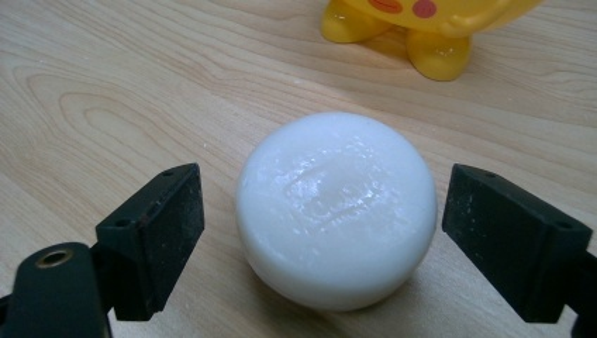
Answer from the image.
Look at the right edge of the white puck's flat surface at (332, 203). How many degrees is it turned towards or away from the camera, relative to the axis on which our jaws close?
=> towards by 3°
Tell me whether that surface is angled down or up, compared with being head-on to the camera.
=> up
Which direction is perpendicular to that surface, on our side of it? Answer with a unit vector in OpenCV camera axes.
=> (-0.03, -0.47, -0.88)
